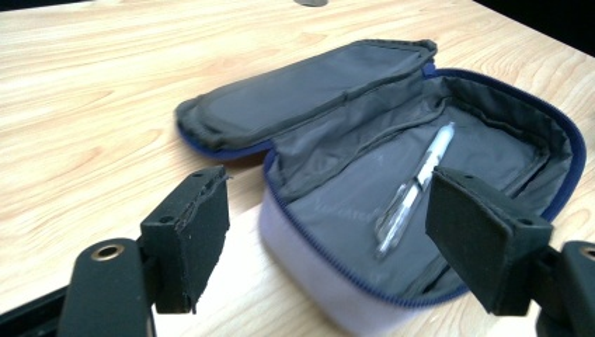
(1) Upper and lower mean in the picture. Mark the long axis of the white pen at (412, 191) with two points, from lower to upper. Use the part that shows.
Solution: (374, 256) and (452, 122)
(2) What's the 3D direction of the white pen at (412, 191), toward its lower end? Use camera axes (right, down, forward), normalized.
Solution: [-0.59, 0.62, -0.52]
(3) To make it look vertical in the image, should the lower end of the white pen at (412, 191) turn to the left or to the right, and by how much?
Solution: Turn it to the right by 30°
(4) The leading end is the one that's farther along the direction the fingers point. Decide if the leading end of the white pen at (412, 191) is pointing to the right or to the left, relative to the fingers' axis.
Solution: To the right
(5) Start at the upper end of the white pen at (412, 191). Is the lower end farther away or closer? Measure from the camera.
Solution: Closer
